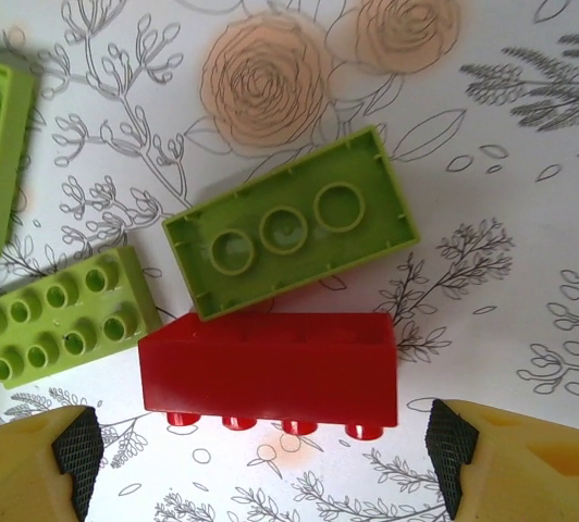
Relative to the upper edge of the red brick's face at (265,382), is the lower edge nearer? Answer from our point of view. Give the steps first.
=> Normal (right, down, forward): (-0.21, 0.12, -0.97)
Result: no
